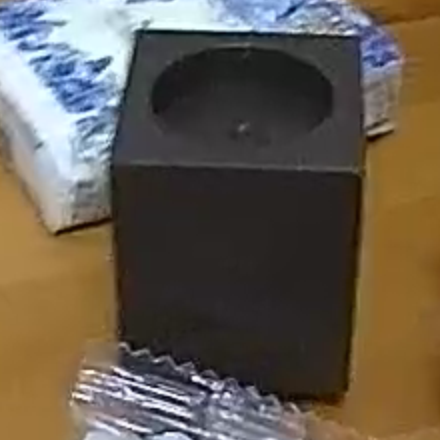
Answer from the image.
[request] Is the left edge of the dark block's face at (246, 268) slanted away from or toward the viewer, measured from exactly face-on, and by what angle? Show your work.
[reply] Normal (right, down, forward): [0.01, 0.56, -0.83]
Result: 2 deg toward.
